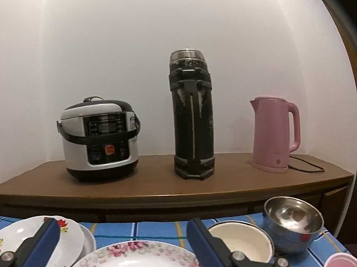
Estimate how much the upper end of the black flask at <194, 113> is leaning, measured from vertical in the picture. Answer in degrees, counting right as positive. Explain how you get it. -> Ends: upper <185, 48>; lower <195, 179>
Result: -4
